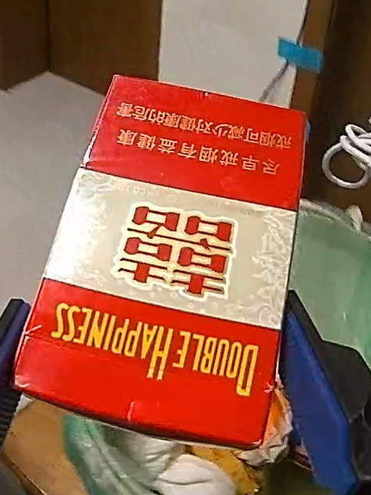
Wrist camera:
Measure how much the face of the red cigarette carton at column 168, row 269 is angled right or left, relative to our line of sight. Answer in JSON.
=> {"direction": "right", "degrees": 2}
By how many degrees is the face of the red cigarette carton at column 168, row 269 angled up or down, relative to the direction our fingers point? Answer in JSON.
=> {"direction": "up", "degrees": 44}
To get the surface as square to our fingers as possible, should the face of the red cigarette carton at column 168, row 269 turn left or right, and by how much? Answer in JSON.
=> {"turn": "right", "degrees": 1}
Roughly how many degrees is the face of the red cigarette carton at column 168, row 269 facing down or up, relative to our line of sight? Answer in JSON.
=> {"direction": "up", "degrees": 20}
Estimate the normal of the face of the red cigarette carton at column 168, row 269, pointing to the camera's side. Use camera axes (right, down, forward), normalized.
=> [0.06, -0.38, -0.92]
